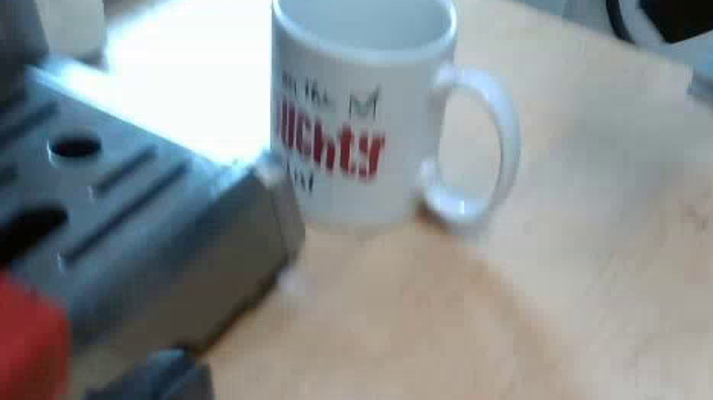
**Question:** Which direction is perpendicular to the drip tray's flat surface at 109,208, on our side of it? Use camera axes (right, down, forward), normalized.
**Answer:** (0.08, -0.76, -0.65)

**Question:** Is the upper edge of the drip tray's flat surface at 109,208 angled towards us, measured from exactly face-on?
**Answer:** No.

